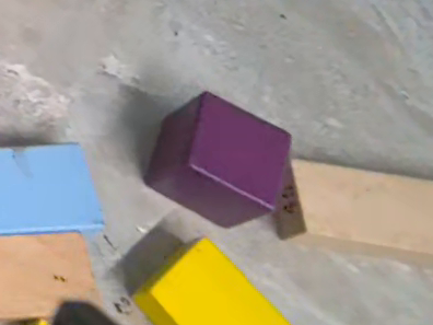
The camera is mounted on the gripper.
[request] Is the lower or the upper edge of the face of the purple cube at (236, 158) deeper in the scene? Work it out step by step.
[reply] Normal (right, down, forward): x=0.46, y=-0.29, z=-0.84
Result: the upper edge
